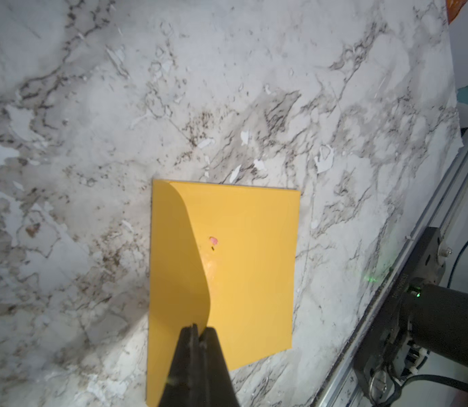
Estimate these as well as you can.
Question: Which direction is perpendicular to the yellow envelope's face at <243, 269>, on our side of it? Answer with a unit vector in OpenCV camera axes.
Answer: (0.63, 0.05, -0.77)

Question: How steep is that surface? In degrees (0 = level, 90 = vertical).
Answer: 1 degree

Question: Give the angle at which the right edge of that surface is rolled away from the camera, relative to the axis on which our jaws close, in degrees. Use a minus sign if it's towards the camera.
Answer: 29

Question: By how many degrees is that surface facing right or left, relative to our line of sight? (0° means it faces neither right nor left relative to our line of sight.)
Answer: right by 43 degrees

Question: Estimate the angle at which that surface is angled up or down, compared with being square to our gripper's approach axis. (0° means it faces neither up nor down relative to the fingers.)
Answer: up by 22 degrees

